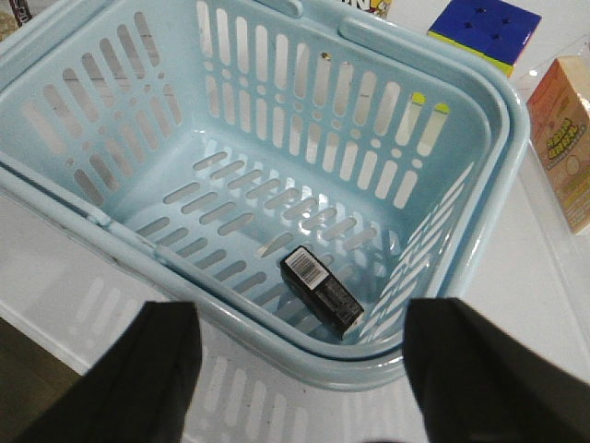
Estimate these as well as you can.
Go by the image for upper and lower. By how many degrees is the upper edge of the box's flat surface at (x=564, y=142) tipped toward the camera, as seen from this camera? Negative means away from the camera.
2

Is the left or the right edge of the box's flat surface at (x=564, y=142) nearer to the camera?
right

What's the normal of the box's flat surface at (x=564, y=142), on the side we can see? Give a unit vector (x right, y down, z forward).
x=-0.99, y=0.06, z=-0.08

